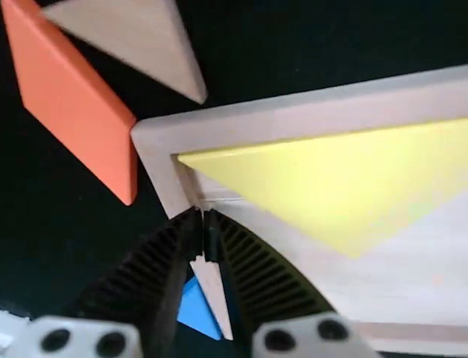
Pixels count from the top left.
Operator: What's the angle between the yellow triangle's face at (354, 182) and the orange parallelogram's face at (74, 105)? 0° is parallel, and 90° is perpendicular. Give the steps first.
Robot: Normal (right, down, forward): [-0.15, 0.66, -0.74]
Other normal: [-0.22, 0.60, -0.77]
Result: 5°
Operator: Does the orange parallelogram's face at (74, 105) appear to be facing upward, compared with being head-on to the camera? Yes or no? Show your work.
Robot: Normal (right, down, forward): [-0.22, 0.60, -0.77]
Result: no
